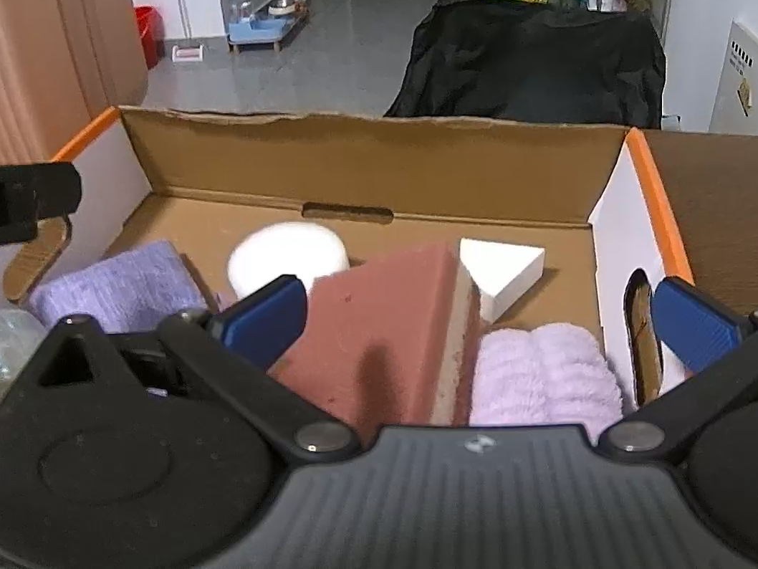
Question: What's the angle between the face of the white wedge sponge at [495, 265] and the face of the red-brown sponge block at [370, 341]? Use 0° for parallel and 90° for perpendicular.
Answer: 27°

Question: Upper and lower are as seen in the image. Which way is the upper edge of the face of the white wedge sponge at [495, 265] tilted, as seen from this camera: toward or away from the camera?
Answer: away from the camera

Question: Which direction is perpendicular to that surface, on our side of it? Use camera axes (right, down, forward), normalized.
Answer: (-0.14, -0.65, -0.74)

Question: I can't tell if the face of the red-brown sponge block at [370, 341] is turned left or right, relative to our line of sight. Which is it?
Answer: left

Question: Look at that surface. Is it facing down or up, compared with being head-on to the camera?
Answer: up

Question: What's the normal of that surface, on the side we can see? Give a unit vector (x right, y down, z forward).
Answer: (-0.57, -0.59, -0.57)

